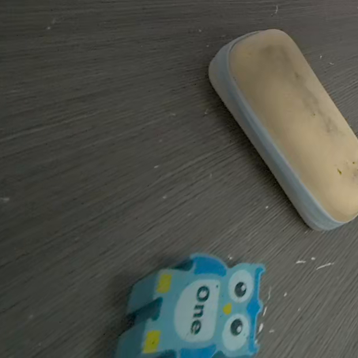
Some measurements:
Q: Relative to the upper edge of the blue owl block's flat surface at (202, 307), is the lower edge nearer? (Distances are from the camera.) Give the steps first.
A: Normal (right, down, forward): [0.57, -0.35, -0.74]
Result: yes
